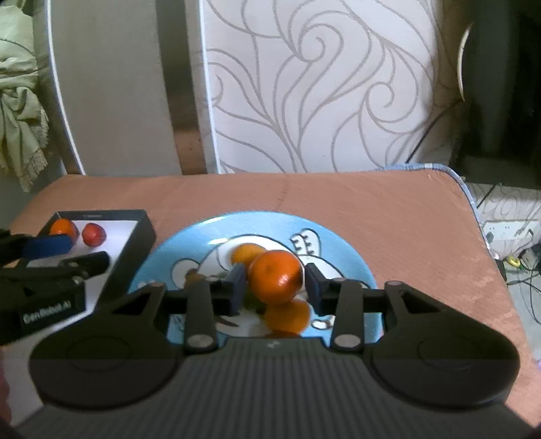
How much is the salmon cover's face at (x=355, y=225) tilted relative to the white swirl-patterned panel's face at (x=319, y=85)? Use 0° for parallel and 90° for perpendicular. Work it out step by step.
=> Normal (right, down, forward): [-0.03, -0.77, -0.64]
Other normal: [-0.07, 0.64, -0.76]
Result: 90°.
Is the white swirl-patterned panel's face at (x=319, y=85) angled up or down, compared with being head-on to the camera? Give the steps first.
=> Normal (right, down, forward): [-0.07, 0.64, -0.76]
Result: Down.
